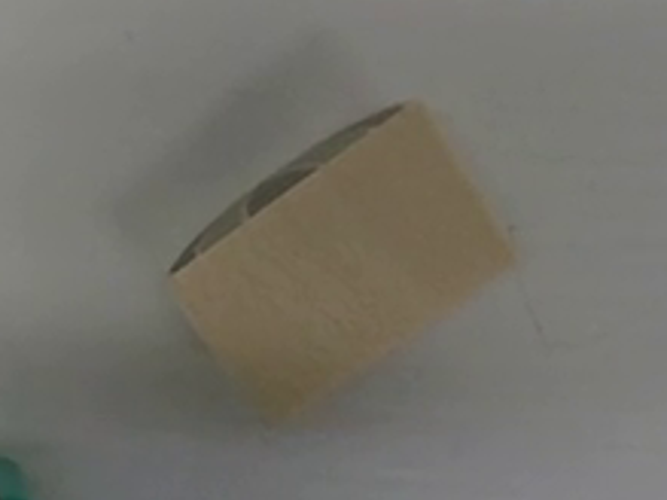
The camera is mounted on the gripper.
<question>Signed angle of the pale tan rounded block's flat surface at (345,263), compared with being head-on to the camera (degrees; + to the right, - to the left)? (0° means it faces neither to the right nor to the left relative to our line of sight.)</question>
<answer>14</answer>
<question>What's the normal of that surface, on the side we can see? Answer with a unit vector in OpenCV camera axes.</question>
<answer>x=0.23, y=0.07, z=-0.97</answer>
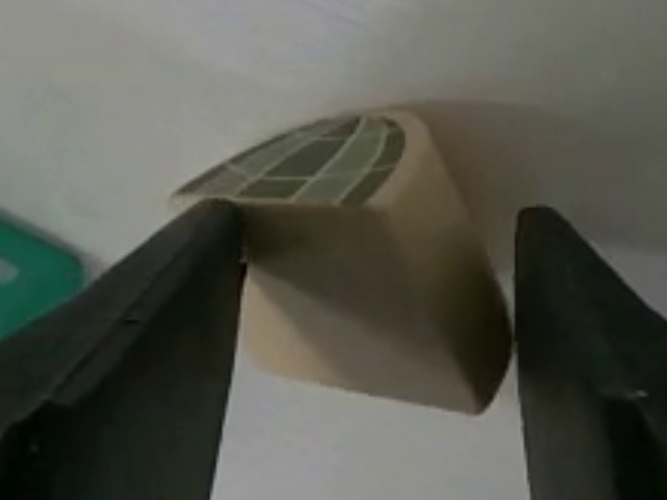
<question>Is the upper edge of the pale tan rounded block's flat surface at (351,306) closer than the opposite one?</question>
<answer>Yes.</answer>
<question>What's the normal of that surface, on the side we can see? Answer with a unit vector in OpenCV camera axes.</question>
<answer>x=-0.52, y=0.62, z=-0.59</answer>
